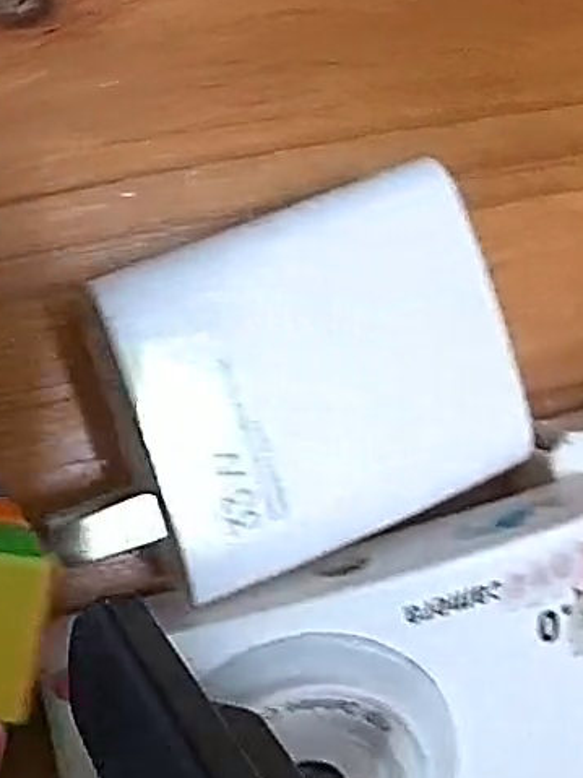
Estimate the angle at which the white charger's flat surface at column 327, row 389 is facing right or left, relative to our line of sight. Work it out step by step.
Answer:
Normal (right, down, forward): x=0.32, y=0.00, z=-0.95
Result: right by 21 deg
